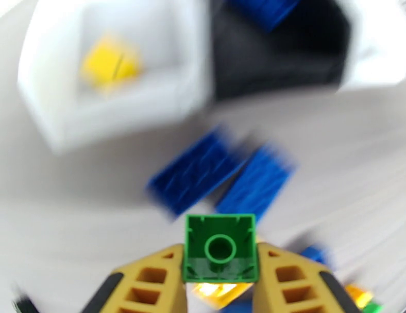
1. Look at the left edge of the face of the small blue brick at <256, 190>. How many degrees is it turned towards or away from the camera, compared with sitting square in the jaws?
7 degrees towards the camera
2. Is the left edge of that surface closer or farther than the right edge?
Closer
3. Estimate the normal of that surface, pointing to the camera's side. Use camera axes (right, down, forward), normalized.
x=0.08, y=-0.09, z=-0.99
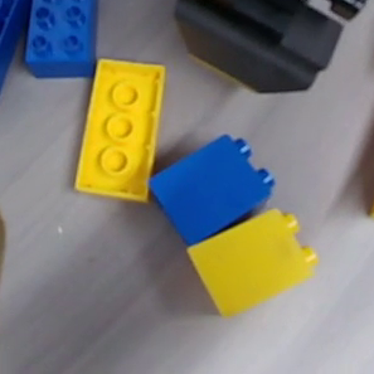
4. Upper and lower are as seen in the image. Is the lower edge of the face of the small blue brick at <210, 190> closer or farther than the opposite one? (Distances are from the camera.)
Closer
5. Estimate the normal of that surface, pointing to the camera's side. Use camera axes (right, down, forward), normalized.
x=-0.05, y=-0.22, z=-0.97
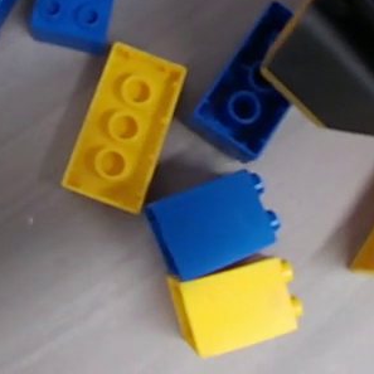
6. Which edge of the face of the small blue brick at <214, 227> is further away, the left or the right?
The right edge
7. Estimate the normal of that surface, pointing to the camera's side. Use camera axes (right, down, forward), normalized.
x=0.18, y=-0.07, z=-0.98
